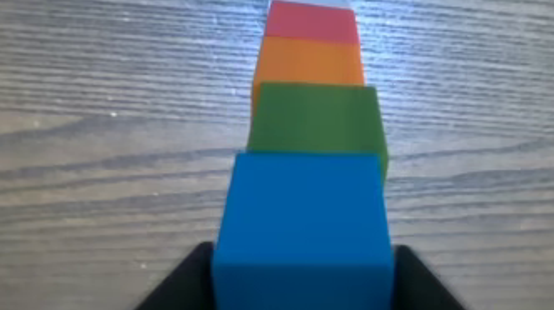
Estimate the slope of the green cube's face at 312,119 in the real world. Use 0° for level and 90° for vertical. 79°
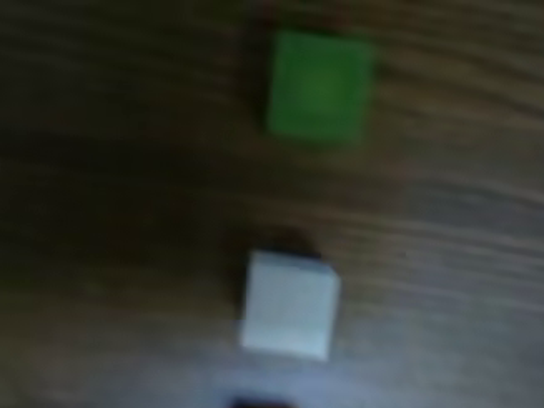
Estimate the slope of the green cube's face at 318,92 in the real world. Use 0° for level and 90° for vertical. 1°
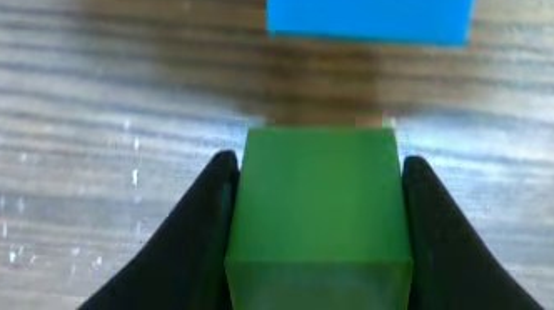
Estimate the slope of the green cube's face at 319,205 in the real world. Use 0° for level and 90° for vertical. 82°
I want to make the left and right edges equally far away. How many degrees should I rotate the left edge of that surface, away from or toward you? turn it toward me by 1°
